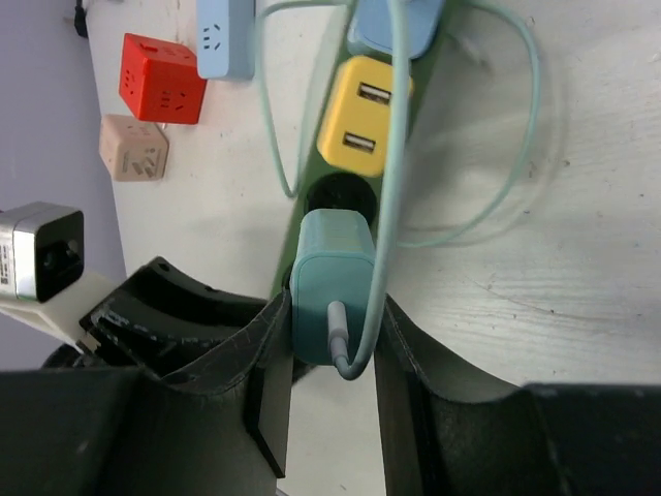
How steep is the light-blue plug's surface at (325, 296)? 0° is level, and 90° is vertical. 49 degrees
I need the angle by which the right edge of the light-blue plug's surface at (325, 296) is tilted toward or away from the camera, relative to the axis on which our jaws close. away by 3 degrees
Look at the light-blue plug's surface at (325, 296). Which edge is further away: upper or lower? lower
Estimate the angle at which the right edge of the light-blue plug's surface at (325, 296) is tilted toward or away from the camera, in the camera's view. away by 2 degrees
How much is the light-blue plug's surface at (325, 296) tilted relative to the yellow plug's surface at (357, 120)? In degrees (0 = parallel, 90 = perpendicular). 5 degrees
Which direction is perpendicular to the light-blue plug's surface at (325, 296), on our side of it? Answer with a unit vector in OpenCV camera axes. x=0.04, y=0.24, z=-0.97
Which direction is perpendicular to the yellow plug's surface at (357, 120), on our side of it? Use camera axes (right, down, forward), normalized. x=-0.01, y=0.31, z=-0.95
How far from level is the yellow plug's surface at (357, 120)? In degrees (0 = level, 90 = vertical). 46 degrees
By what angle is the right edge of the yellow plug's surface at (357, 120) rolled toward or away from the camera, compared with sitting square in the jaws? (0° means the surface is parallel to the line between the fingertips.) away by 1 degree
